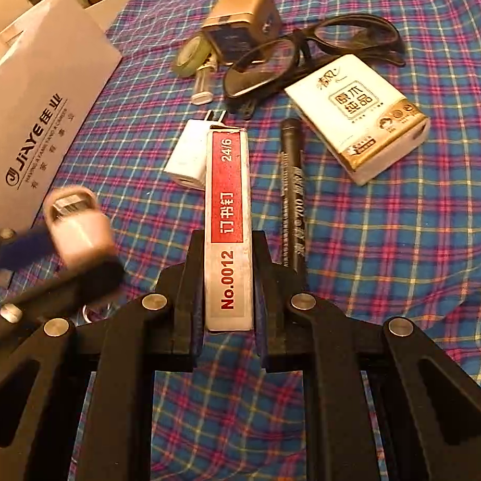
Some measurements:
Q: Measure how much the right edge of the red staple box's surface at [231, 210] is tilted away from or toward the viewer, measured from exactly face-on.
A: 2° away
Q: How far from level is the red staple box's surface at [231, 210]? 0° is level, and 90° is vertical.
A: 27°
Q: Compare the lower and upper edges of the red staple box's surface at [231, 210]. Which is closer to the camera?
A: lower
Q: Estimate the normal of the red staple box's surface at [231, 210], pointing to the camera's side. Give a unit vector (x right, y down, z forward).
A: [0.07, -0.21, -0.98]
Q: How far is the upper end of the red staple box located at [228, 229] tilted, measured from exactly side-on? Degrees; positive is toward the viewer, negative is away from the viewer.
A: -15
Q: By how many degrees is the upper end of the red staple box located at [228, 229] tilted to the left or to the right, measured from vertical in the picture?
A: 1° left
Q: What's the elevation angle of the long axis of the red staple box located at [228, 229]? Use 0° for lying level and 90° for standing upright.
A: 8°
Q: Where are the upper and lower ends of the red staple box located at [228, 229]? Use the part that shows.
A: [225, 124] and [231, 334]
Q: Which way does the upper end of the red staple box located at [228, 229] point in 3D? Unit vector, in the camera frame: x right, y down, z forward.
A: [-0.04, -0.98, 0.20]
